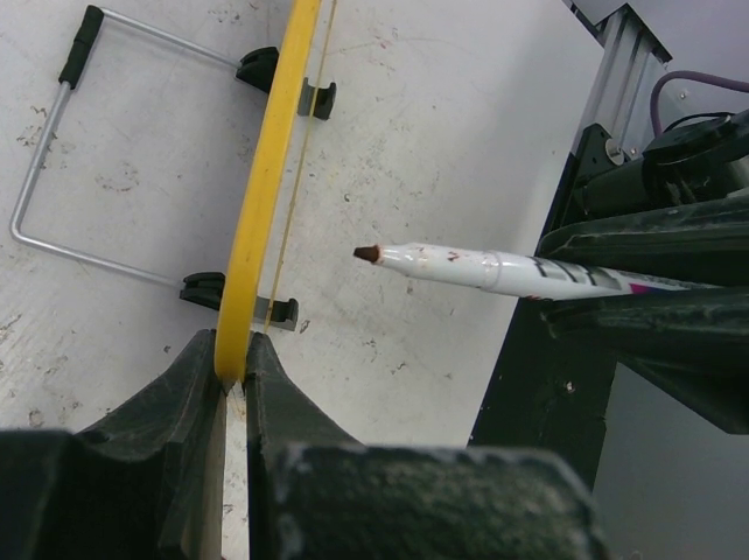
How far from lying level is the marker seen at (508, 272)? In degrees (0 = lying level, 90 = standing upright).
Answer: 12 degrees
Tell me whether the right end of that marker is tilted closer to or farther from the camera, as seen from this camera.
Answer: farther
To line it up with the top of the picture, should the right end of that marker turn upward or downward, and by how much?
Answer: turn it 6 degrees up
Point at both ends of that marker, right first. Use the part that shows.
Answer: (712, 295) and (353, 255)
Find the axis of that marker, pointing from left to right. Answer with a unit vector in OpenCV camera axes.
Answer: x=0.90, y=0.10, z=0.42
